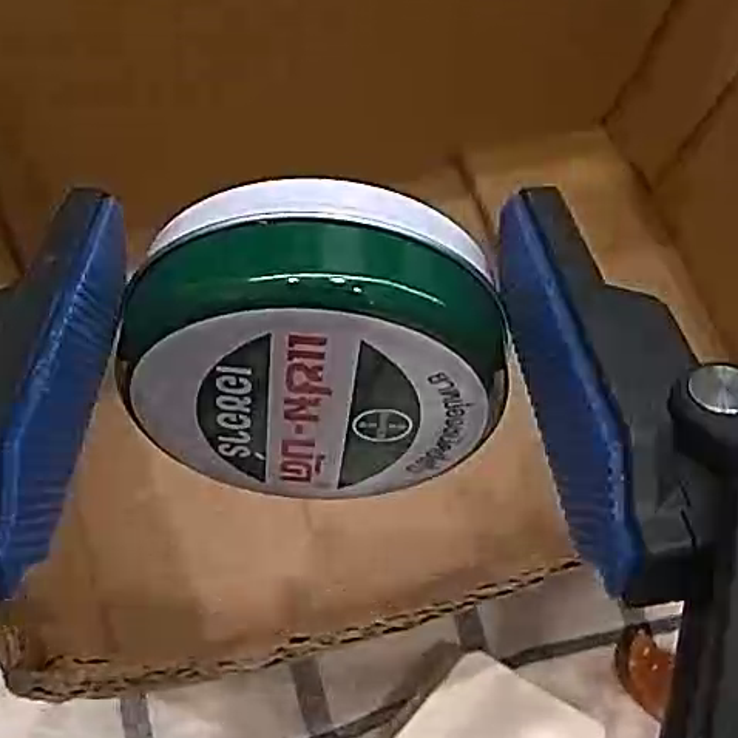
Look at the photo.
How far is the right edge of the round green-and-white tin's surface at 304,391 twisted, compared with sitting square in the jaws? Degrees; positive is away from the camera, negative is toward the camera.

-3

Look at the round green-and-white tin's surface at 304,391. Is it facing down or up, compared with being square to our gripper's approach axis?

down

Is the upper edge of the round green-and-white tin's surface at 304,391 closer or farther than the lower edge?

closer

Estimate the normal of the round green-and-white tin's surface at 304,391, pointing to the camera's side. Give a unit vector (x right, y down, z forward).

(0.00, 0.78, -0.62)

